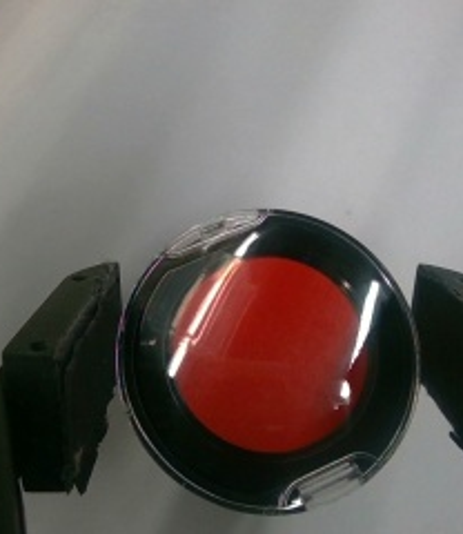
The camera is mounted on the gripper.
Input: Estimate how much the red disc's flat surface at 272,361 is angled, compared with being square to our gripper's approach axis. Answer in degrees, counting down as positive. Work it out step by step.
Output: Normal (right, down, forward): (0.03, -0.29, -0.96)
Fingers: (-0.01, -0.30, 0.95)
Result: -34
